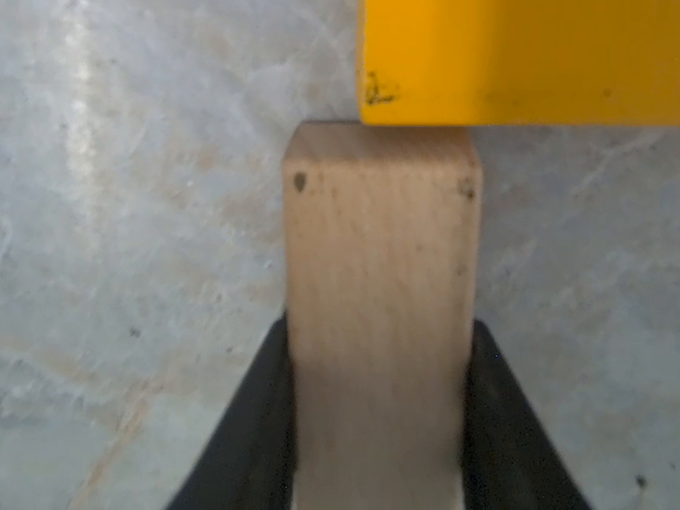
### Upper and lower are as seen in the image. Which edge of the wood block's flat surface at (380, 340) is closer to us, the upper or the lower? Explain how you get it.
Normal (right, down, forward): x=-0.06, y=0.51, z=-0.86
Result: upper

